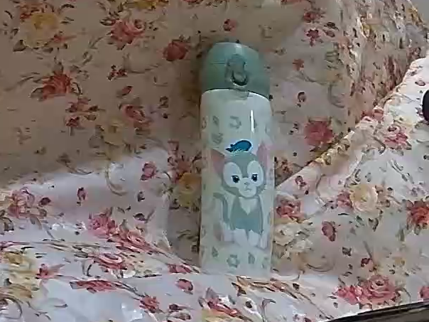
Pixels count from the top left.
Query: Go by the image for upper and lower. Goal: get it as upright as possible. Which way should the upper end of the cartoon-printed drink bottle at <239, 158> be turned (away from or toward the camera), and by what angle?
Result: turn it 14 degrees toward the camera
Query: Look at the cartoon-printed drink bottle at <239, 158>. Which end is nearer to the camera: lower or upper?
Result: lower
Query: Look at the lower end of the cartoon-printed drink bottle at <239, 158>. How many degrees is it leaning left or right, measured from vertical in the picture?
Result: 0 degrees
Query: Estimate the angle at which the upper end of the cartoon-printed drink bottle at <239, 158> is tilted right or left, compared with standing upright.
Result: 12 degrees left
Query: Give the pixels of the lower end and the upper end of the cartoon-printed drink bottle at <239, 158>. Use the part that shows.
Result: <232, 274> and <233, 43>
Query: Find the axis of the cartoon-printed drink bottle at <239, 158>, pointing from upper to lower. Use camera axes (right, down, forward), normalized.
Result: [-0.07, 0.99, -0.13]
